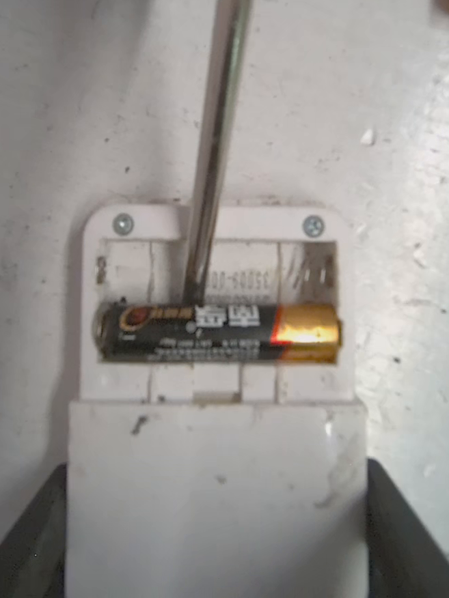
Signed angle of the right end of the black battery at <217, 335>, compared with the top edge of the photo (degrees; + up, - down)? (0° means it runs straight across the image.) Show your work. Ends: right <341, 336>; left <96, 334>
Result: 0
